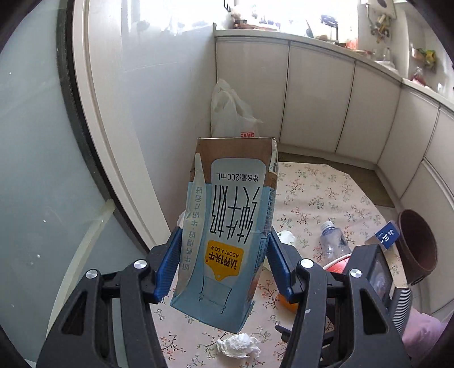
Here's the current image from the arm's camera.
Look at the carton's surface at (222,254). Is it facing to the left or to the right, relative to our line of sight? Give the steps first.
Normal (right, down, forward): [-0.41, -0.23, -0.88]
Result: To the left
